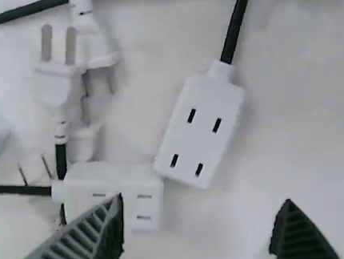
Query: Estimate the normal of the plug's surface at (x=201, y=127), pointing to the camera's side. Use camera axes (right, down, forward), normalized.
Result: (-0.18, 0.19, -0.97)
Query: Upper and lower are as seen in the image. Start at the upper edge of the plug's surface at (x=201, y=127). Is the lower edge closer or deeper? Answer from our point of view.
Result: Deeper
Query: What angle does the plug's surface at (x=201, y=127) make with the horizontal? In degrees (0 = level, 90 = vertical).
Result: 3°
